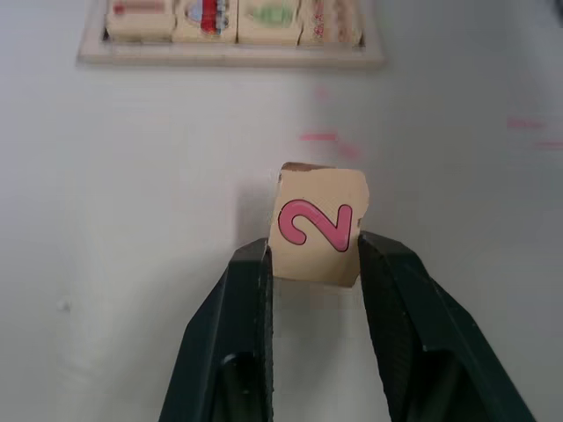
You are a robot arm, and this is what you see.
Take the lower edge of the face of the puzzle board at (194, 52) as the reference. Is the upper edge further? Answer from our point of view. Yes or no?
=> Yes.
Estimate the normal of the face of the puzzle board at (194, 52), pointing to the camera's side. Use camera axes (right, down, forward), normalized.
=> [0.07, -0.34, -0.94]
